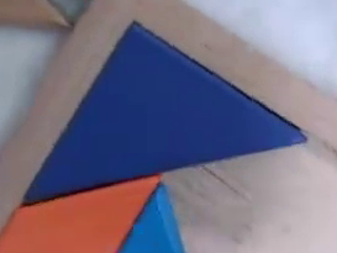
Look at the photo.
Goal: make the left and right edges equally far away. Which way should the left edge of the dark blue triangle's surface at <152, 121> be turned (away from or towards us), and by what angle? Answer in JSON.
{"turn": "towards", "degrees": 9}

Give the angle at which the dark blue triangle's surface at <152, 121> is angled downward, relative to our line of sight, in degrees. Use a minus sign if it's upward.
7

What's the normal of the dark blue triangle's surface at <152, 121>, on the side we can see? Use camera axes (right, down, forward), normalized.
x=-0.12, y=0.13, z=-0.98

